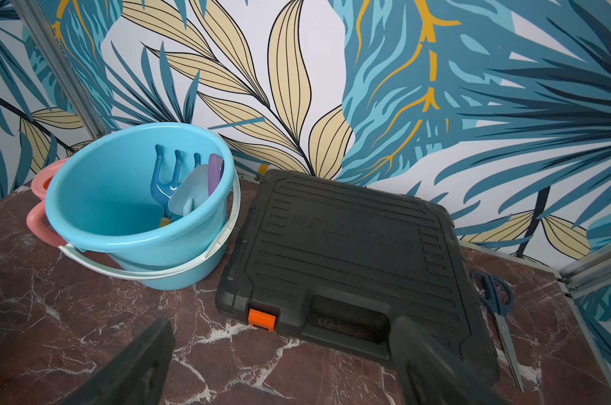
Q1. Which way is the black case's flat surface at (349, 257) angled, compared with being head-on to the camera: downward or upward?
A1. up

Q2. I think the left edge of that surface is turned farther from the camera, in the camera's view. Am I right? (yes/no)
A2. no

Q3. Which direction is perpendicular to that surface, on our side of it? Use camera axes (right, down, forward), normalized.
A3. x=0.14, y=-0.68, z=-0.72

